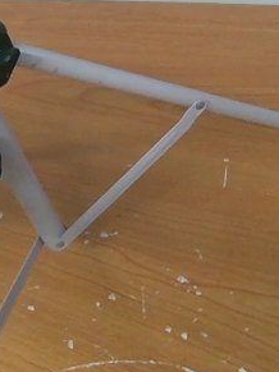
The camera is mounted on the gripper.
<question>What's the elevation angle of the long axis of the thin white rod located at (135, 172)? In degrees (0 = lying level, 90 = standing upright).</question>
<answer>25°</answer>
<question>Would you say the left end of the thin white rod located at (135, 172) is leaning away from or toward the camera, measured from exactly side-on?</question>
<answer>away</answer>
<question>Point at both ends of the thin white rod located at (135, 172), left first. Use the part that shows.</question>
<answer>(63, 242) and (206, 104)</answer>
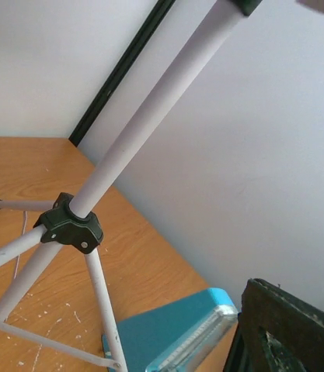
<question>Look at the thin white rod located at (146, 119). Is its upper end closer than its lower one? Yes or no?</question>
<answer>yes</answer>
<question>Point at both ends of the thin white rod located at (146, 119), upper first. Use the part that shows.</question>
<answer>(234, 4) and (74, 213)</answer>
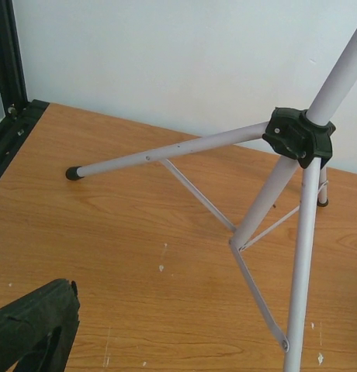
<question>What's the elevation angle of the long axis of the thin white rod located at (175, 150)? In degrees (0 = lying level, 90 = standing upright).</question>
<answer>44°</answer>
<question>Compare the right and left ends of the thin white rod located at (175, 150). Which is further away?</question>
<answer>left</answer>
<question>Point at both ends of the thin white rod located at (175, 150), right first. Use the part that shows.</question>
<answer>(269, 129) and (77, 173)</answer>
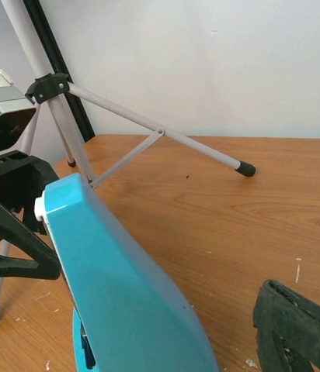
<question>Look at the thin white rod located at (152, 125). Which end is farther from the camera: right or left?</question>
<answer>right</answer>
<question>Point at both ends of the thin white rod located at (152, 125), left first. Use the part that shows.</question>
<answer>(68, 86) and (239, 165)</answer>
